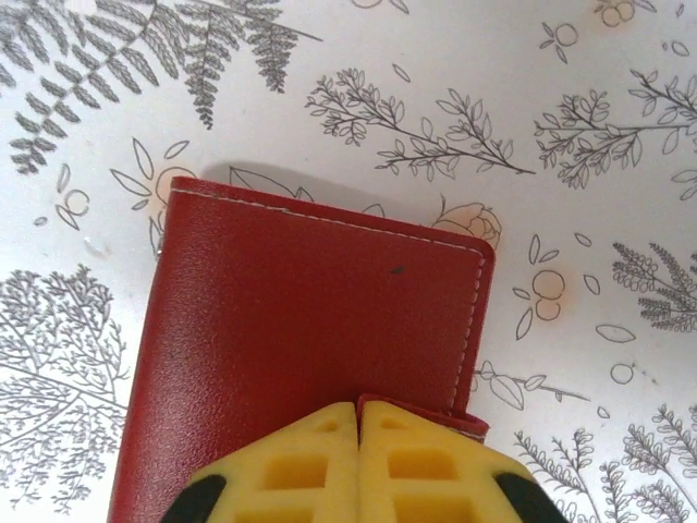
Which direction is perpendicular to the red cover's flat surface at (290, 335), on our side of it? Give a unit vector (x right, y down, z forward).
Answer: [0.04, 0.03, -1.00]
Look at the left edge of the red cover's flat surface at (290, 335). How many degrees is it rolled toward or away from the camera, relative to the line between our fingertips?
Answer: toward by 3°
